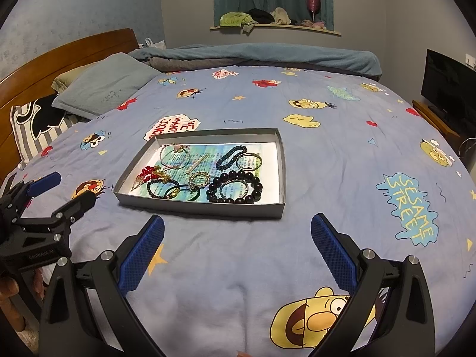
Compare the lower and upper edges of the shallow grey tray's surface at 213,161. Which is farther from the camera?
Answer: Upper.
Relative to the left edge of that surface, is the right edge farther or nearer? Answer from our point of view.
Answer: Nearer.
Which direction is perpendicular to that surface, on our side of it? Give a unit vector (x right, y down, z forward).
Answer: [-0.10, -0.70, -0.71]
